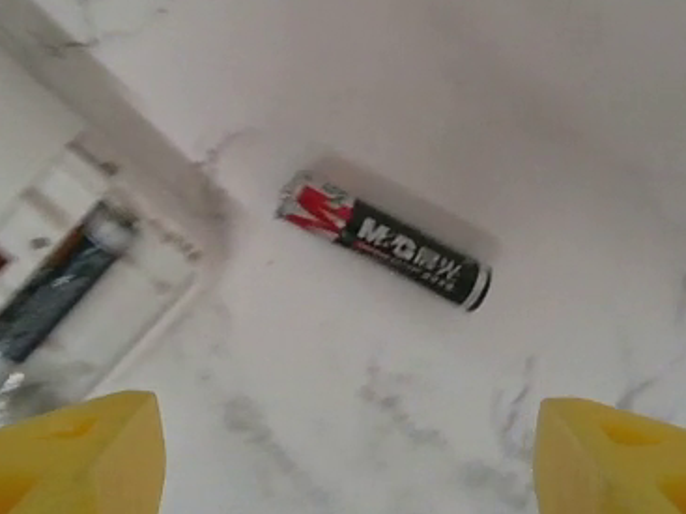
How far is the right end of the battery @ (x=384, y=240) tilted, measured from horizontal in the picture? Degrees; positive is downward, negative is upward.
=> 28
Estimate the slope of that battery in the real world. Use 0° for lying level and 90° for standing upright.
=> 2°
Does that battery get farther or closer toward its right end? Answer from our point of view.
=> farther
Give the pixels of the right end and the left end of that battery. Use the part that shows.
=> (x=486, y=295) and (x=285, y=187)
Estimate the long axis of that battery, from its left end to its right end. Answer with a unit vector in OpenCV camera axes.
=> [0.87, 0.46, 0.18]
